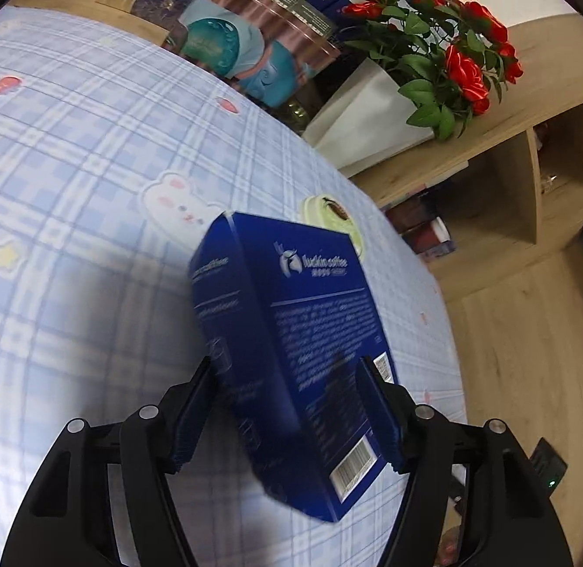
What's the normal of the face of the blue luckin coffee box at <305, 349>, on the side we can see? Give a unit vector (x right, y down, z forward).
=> x=0.71, y=-0.36, z=-0.60
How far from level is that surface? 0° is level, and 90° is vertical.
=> 1 degree
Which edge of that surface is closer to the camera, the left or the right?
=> left
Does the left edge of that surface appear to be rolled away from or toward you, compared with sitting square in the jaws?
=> toward
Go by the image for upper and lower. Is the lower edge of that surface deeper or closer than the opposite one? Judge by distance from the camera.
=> closer
